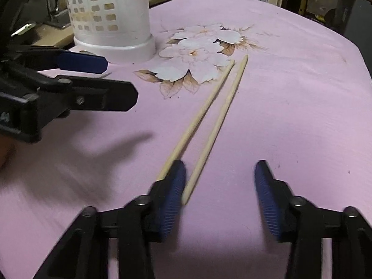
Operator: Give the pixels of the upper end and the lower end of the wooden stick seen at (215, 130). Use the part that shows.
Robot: (248, 55) and (182, 204)
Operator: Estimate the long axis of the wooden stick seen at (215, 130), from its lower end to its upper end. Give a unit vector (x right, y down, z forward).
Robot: (0.41, -0.75, 0.51)
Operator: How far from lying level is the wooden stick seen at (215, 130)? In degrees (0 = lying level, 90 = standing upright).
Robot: 1°
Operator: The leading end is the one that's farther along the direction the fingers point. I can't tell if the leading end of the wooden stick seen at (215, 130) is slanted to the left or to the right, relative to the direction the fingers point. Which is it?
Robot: right
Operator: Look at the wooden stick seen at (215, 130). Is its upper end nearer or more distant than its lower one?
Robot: more distant
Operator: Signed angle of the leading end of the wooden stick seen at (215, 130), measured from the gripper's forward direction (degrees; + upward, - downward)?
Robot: 31
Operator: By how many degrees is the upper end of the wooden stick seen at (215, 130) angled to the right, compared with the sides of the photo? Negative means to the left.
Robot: 24
